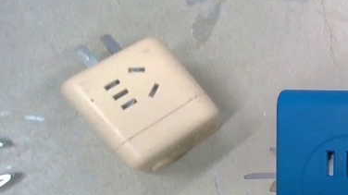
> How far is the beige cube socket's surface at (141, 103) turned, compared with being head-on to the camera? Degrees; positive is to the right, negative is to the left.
-9
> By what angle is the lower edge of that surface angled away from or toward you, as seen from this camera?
12° toward
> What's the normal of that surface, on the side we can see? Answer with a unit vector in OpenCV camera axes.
x=-0.08, y=-0.22, z=-0.97
